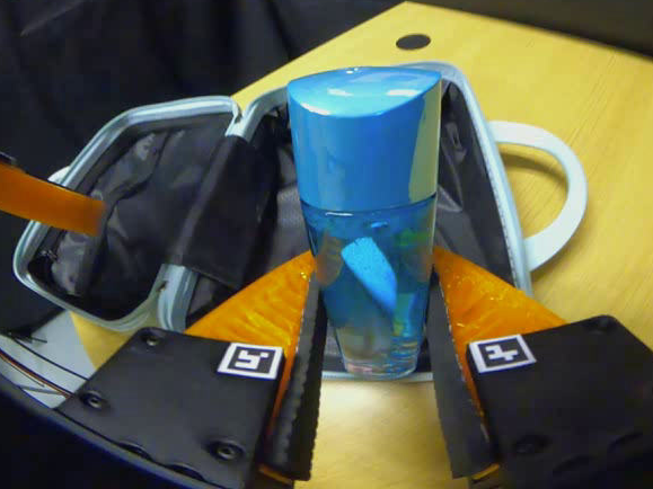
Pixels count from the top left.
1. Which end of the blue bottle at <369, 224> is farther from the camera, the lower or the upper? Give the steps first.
Ends: lower <377, 378>; upper <361, 67>
Axis, upper to lower (right, down, forward): x=0.09, y=0.76, z=0.64
Result: lower
